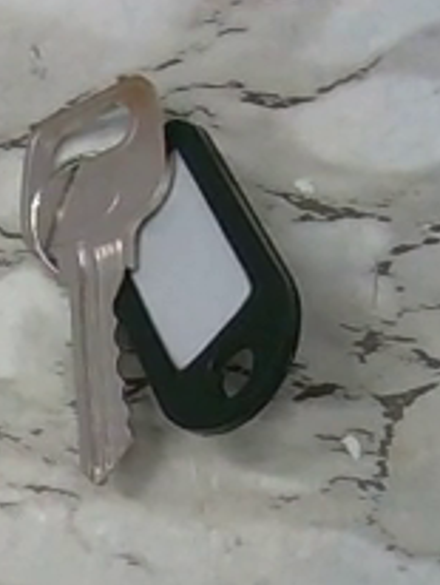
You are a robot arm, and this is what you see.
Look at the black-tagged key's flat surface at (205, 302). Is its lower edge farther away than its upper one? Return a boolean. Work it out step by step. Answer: Normal (right, down, forward): x=-0.68, y=-0.37, z=-0.63
Result: False
